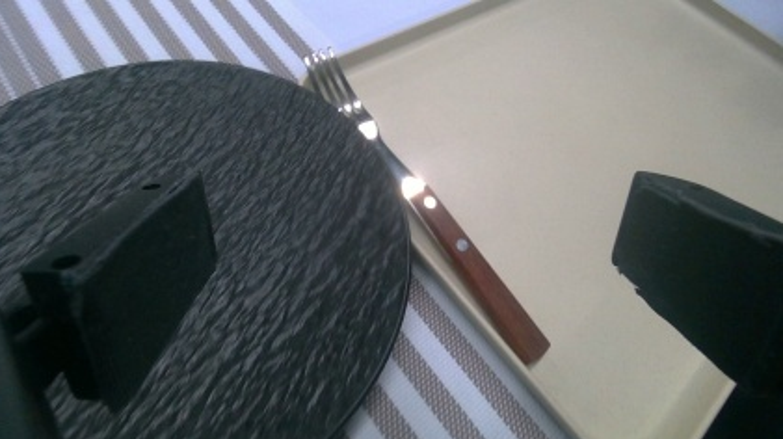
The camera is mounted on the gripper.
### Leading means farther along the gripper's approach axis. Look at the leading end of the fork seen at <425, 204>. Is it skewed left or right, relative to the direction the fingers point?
Left.

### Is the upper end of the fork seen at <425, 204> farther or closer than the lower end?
Farther.

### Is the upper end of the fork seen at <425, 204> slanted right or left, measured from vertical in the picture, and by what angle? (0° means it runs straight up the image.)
Left by 38 deg.

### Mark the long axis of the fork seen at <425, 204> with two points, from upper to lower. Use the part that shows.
<309, 53> and <542, 356>

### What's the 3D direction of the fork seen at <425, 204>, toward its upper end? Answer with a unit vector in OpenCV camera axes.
[-0.53, -0.75, 0.40]

